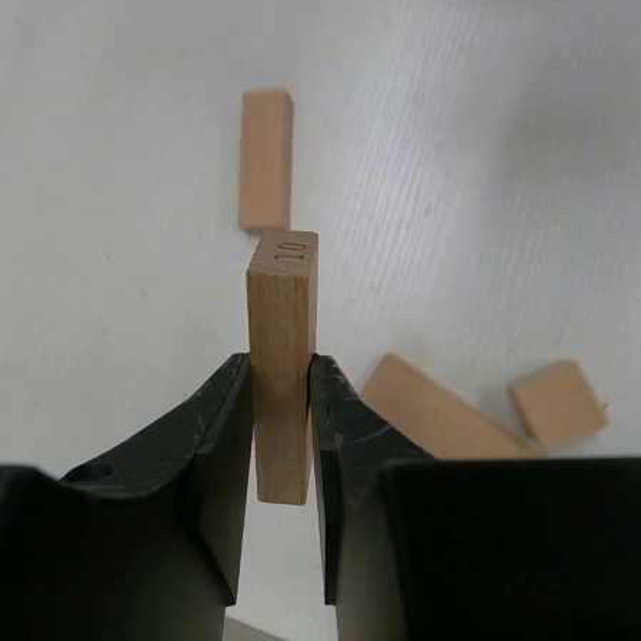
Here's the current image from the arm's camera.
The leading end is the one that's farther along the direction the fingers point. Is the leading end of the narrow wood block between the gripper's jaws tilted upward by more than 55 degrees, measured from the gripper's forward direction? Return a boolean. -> true
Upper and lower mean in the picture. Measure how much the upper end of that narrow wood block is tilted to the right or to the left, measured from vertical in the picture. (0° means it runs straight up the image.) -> 0 degrees
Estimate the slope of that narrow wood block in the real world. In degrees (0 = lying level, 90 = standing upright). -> 30 degrees
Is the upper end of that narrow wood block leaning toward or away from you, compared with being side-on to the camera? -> toward
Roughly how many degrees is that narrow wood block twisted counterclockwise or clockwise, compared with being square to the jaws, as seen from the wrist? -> CW by 1 degree
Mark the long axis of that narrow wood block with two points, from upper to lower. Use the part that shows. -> column 281, row 231 and column 282, row 503
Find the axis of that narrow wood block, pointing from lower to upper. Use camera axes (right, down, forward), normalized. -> x=0.03, y=-0.88, z=-0.48
